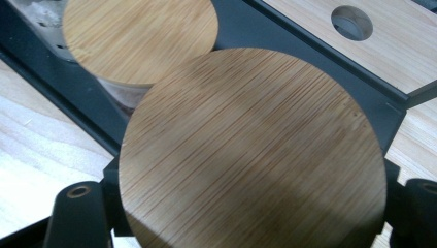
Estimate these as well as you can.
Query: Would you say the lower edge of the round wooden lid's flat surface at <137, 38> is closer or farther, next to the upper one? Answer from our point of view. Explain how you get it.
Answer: Normal (right, down, forward): x=0.13, y=-0.34, z=-0.93
Result: Closer
